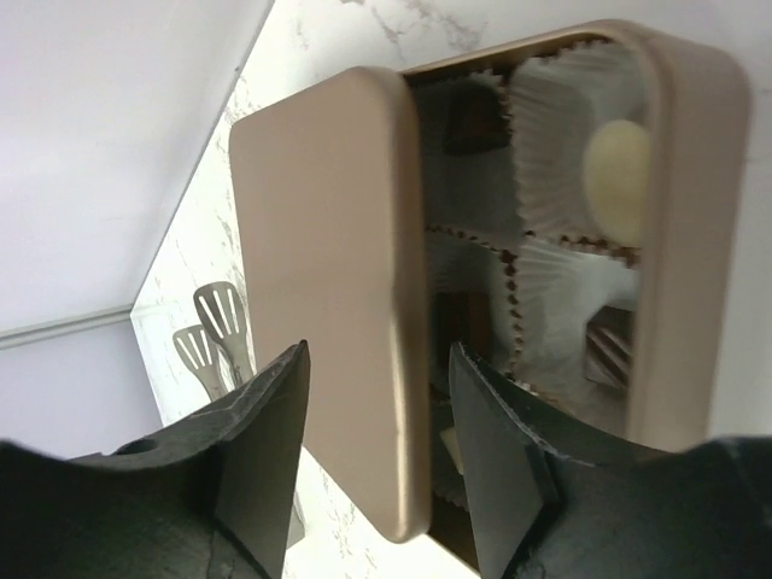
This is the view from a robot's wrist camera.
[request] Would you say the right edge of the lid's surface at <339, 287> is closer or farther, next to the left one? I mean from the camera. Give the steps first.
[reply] Normal (right, down, forward): (-0.84, 0.18, -0.52)
Result: Closer.
